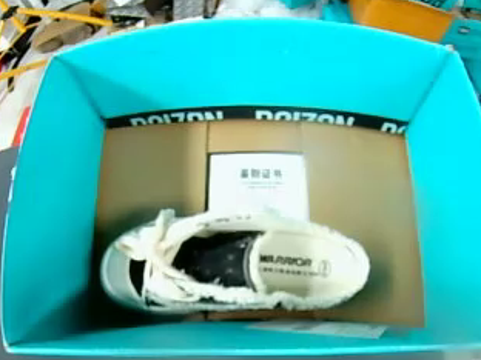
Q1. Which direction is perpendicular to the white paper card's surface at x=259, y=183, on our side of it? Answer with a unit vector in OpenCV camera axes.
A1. [-0.06, -0.39, -0.92]

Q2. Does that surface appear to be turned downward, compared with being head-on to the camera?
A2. No

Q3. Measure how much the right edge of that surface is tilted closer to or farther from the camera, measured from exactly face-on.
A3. 0°

